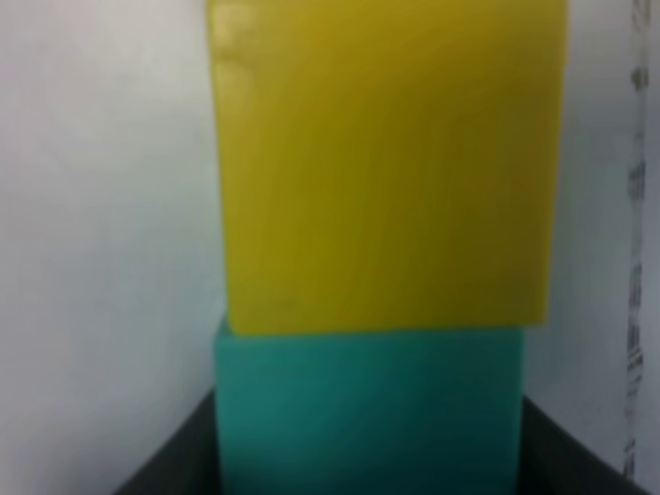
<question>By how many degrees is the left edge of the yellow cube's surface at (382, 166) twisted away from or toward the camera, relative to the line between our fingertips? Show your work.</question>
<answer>Normal (right, down, forward): [0.01, 0.25, -0.97]
Line between the fingertips: [1.00, -0.01, 0.00]
Result: 0 degrees</answer>
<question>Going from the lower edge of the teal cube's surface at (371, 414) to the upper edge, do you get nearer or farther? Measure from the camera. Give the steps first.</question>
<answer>Normal (right, down, forward): [0.01, 0.25, -0.97]
Result: nearer</answer>
